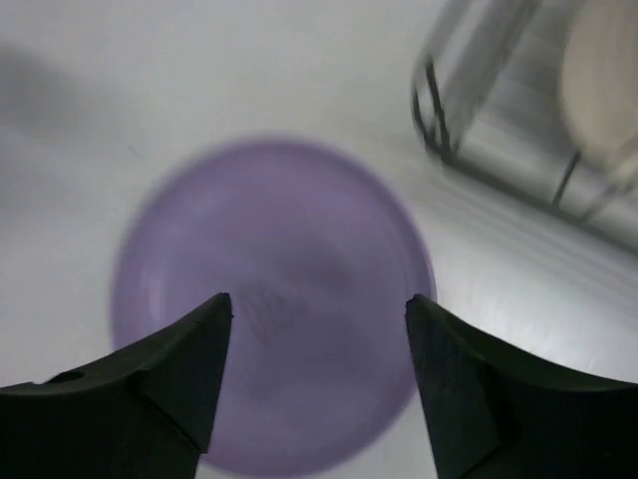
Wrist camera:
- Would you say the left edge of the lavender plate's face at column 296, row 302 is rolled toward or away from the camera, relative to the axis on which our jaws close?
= away
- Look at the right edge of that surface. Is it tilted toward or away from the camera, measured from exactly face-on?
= toward
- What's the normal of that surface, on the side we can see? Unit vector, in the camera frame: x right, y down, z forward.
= x=-0.16, y=-0.09, z=-0.98
